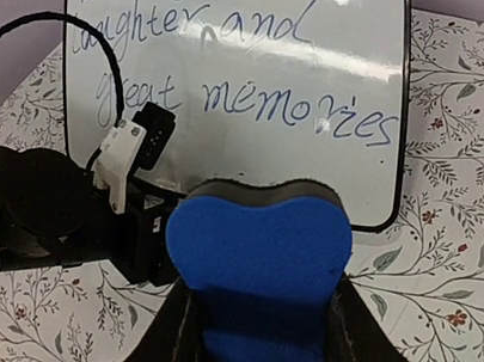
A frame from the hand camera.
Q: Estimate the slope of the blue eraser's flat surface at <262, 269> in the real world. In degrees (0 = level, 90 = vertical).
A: 48°
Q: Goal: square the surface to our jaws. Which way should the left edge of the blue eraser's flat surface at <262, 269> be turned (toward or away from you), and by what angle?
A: Turn it toward me by 2°
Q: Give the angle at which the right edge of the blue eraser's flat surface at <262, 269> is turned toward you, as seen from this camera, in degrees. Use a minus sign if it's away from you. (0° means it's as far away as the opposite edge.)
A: 2
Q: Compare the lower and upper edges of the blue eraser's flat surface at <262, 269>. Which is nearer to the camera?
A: Upper
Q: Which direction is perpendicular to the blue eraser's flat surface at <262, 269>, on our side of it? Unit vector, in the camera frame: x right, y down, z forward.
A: [-0.08, 0.30, -0.95]
